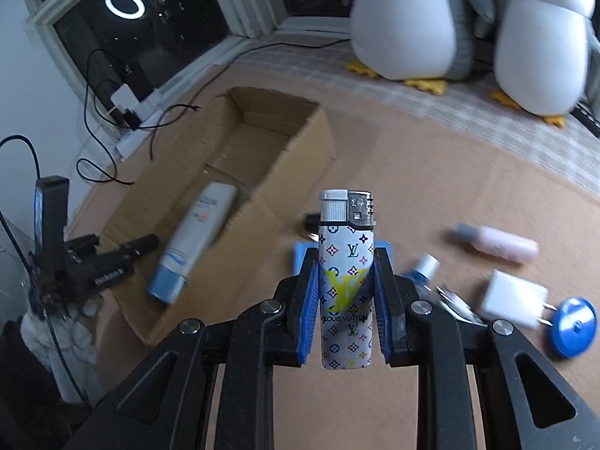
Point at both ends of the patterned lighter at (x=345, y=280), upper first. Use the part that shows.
(x=345, y=189) and (x=345, y=369)
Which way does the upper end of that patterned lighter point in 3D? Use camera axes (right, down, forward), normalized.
(0.01, -1.00, 0.00)
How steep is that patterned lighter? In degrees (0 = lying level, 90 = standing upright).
27 degrees
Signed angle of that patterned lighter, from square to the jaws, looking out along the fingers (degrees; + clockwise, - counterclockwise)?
0
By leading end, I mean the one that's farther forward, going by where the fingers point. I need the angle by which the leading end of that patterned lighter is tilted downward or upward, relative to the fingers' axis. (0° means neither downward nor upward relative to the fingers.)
67 degrees up
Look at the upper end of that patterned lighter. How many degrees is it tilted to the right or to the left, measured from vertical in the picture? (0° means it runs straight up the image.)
0 degrees
